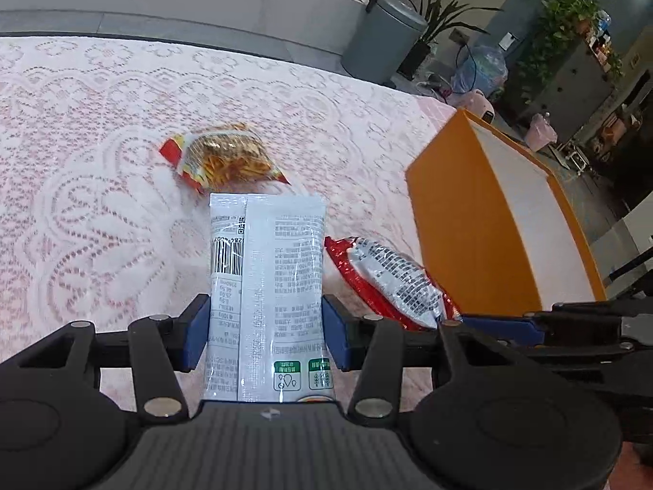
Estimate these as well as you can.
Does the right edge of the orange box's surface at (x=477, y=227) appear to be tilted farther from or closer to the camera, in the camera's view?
Closer to the camera.
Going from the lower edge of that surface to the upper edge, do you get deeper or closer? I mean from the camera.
Deeper.
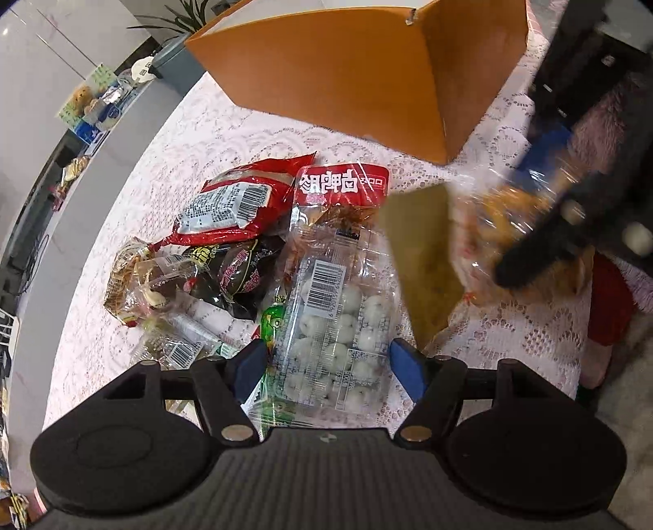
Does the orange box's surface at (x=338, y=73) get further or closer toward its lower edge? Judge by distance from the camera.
Further.
